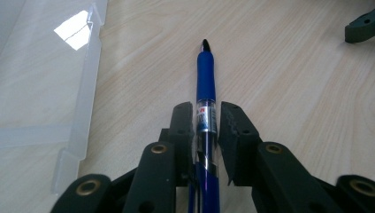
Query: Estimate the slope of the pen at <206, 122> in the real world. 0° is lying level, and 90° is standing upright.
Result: 1 degree.
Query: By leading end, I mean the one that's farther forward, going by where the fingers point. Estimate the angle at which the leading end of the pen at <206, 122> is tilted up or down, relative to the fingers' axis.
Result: 42 degrees up.
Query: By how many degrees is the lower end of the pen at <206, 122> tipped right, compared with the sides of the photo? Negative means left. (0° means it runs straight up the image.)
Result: 1
